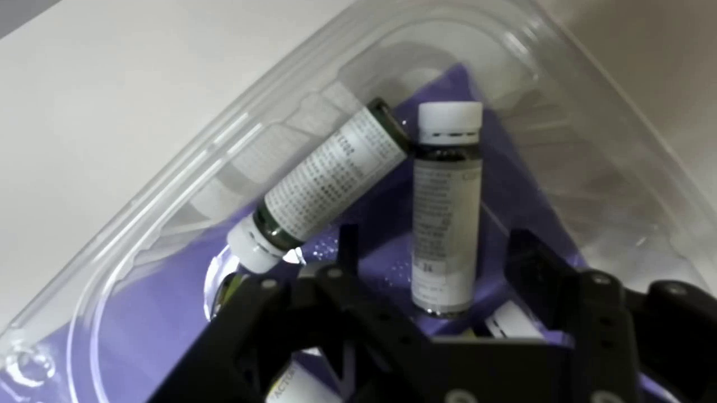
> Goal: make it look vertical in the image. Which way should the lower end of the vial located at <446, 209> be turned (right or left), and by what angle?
Turn it right by 1°
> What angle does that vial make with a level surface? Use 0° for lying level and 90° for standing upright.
3°
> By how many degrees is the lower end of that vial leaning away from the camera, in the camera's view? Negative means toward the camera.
15
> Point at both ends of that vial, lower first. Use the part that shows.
<444, 317> and <448, 102>
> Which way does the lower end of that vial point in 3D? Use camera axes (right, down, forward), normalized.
[0.03, 0.97, 0.23]
